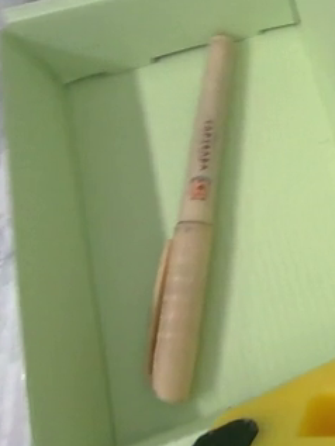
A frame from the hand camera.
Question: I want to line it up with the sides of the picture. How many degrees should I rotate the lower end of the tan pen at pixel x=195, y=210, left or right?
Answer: Turn it right by 10 degrees

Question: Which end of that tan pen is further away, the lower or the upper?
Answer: Upper

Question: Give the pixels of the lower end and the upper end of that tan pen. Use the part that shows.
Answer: x=163, y=401 and x=225, y=36

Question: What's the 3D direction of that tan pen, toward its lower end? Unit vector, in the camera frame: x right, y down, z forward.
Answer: x=-0.14, y=0.97, z=-0.21

